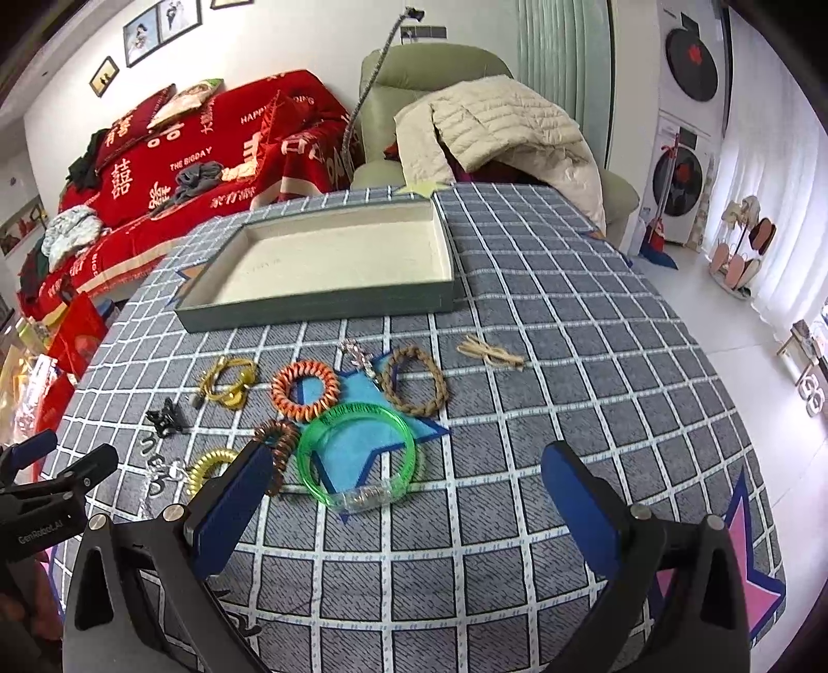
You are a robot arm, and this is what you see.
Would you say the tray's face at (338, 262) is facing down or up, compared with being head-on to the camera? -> Up.
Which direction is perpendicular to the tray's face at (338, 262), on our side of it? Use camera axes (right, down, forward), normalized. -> (-0.03, -0.71, -0.70)
